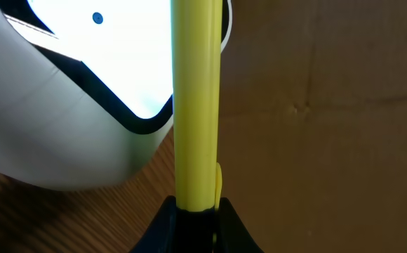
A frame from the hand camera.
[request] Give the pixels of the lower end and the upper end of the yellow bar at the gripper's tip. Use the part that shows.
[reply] (197, 211) and (195, 0)
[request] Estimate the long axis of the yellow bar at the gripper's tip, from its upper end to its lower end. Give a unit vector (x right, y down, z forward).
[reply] x=0.00, y=0.94, z=0.34
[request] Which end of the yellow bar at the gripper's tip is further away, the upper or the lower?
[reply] the lower end
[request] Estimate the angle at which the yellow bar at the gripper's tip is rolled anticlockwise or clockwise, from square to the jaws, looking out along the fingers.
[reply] 0°
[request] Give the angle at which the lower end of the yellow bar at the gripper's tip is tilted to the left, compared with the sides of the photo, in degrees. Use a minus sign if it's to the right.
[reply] 0
